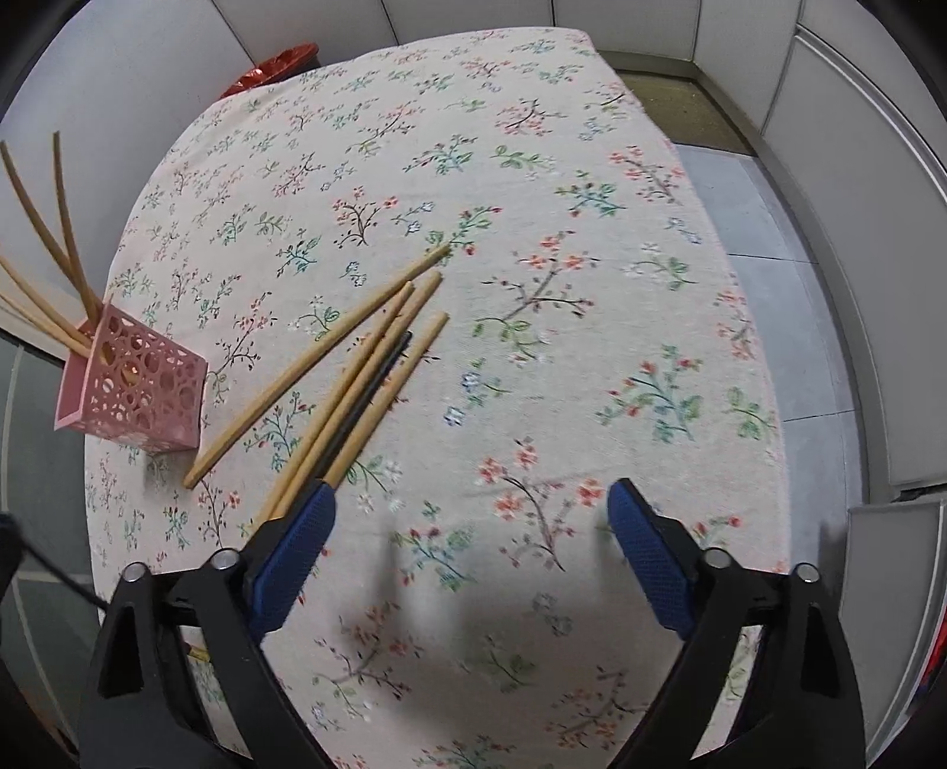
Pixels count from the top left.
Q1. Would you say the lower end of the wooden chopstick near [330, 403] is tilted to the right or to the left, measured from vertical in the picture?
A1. Left.

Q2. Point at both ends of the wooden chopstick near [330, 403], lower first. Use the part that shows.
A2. [257, 528] and [413, 284]

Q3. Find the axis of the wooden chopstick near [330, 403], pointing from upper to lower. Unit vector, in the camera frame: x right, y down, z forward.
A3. (-0.54, 0.83, -0.17)

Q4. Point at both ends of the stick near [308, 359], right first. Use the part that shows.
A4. [449, 245] and [185, 487]

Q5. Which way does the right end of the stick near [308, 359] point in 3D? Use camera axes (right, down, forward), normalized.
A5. (0.78, -0.63, 0.04)

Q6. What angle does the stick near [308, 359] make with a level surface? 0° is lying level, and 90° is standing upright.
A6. 0°.

